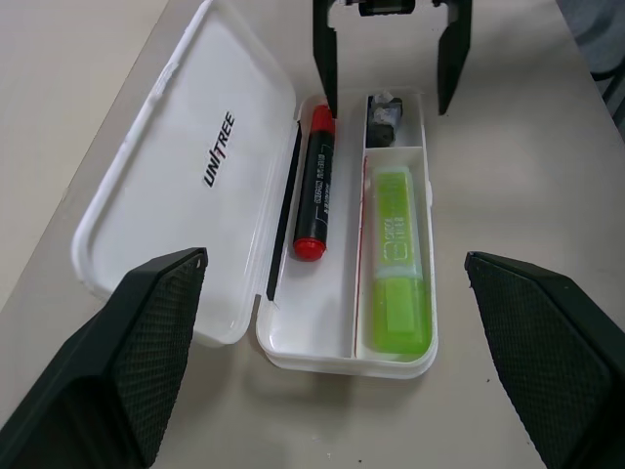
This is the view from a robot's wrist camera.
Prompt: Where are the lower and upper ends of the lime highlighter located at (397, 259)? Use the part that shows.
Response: (402, 354) and (392, 166)

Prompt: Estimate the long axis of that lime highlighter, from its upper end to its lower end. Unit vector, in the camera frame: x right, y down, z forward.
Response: [-0.08, 0.82, -0.57]

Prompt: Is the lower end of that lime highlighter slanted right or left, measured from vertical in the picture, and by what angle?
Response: Right by 3 degrees

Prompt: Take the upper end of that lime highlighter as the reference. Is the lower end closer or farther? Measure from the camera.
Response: Closer

